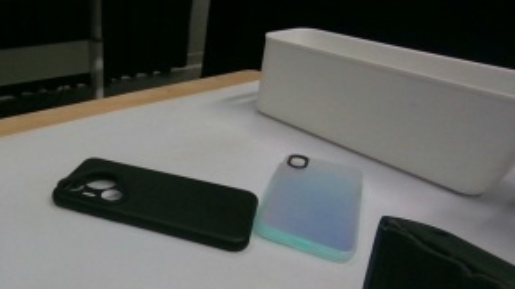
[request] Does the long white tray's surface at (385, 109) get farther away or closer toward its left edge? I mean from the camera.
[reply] farther away
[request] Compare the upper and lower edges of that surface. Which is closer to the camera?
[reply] upper
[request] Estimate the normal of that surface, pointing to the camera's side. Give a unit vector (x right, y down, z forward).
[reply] [-0.61, 0.28, -0.74]
